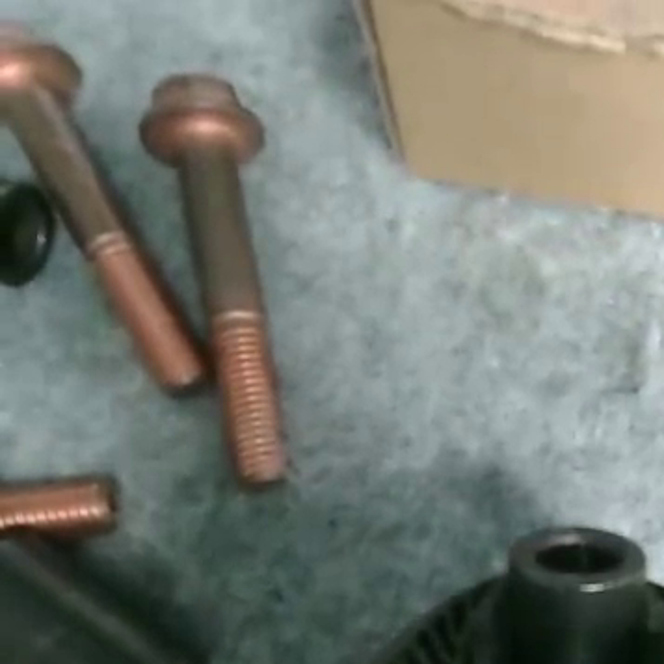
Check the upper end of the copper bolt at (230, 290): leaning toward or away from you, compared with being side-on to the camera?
Away from me.

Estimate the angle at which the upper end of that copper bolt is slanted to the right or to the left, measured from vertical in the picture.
11 degrees to the left.

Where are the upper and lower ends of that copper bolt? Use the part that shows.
(191, 75) and (267, 484)

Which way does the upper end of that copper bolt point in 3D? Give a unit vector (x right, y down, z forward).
[-0.16, -0.91, 0.37]

